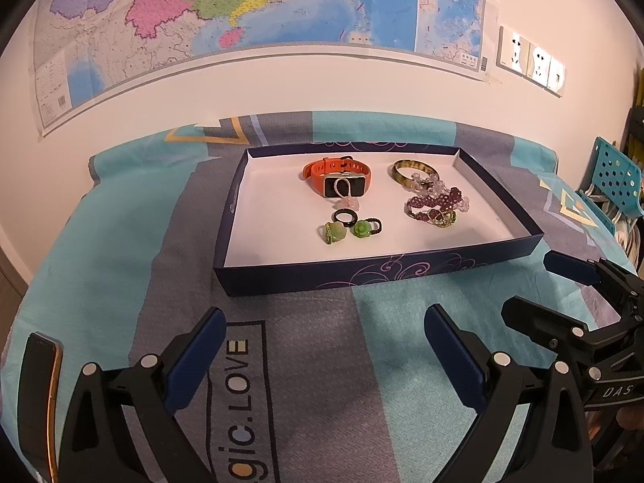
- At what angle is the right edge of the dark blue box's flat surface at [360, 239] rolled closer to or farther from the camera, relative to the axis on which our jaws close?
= 0°
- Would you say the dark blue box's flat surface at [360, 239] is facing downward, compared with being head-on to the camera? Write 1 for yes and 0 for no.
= 0
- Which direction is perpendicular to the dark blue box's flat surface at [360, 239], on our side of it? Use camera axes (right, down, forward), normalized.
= (0.02, -0.70, -0.72)
